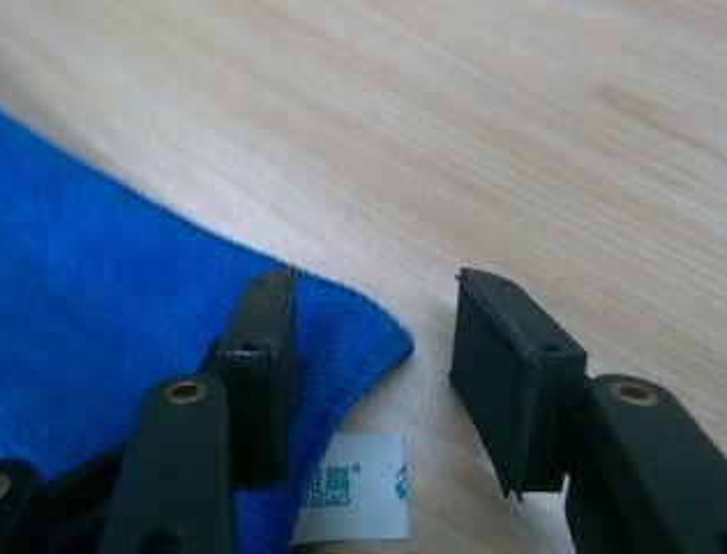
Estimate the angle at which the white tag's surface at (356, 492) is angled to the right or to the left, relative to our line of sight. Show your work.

Normal (right, down, forward): x=0.01, y=-0.38, z=-0.93
Result: 0 degrees.

